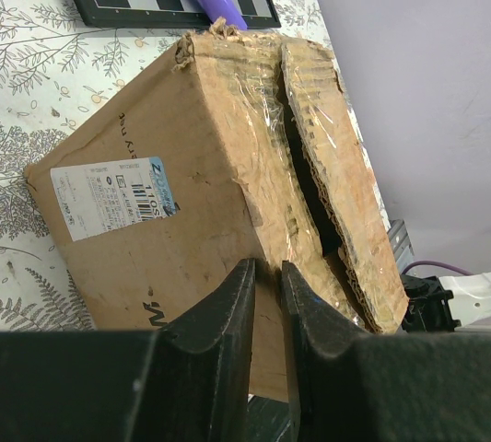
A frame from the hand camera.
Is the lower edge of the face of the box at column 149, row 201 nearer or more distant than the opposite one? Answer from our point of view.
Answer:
more distant
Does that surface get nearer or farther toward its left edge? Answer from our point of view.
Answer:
farther
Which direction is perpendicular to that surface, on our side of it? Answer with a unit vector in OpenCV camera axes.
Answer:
(-0.64, 0.35, -0.69)
